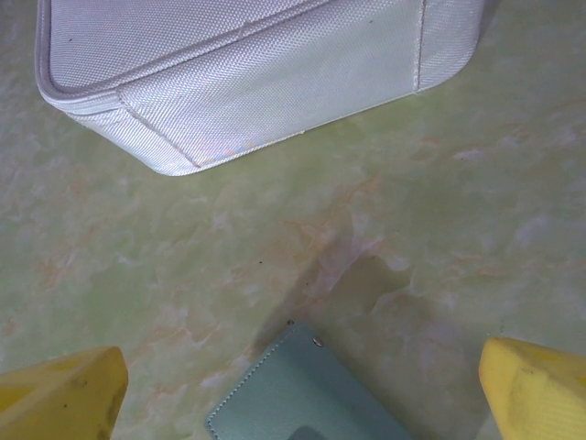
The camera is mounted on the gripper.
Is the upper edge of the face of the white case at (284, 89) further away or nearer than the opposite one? nearer
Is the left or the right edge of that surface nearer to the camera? the left edge
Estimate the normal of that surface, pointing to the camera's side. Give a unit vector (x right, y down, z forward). (0.21, 0.91, -0.35)
